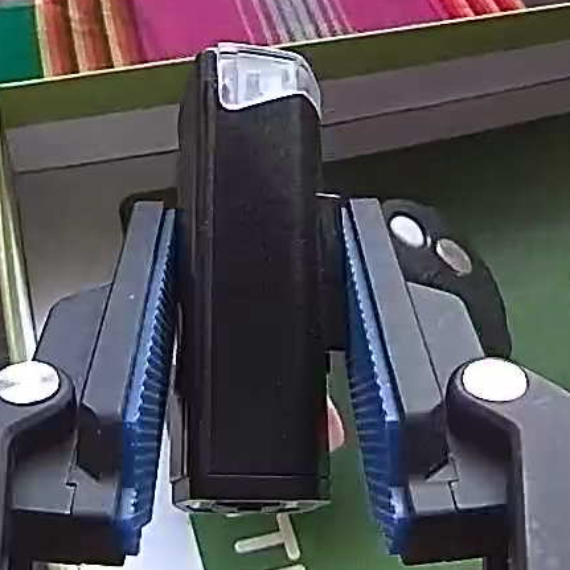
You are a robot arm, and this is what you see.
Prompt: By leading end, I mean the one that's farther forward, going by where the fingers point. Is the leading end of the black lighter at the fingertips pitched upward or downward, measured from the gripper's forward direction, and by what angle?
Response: Upward by 40°.

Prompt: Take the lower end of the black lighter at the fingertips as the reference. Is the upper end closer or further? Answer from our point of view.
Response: Further.

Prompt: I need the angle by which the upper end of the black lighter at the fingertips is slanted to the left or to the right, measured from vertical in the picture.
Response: 0°.

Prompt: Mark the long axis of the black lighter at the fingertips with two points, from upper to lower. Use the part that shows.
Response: (252, 44) and (251, 511)

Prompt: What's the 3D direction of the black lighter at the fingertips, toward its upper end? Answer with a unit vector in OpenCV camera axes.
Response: (-0.02, -0.96, 0.28)

